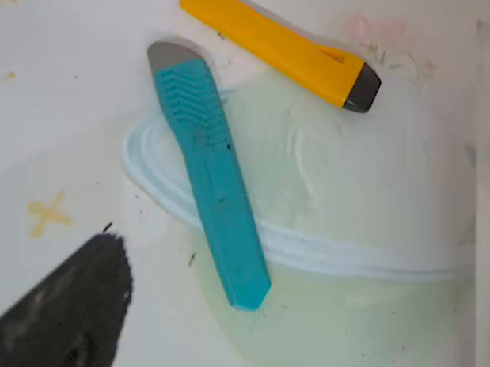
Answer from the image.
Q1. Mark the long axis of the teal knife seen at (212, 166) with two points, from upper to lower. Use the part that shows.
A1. (174, 36) and (254, 310)

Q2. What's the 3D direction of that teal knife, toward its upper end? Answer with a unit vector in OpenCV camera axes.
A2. x=-0.35, y=-0.92, z=0.18

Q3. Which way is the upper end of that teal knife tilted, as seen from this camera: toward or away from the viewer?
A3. away

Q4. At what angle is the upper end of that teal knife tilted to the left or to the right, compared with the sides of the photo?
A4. left by 16°

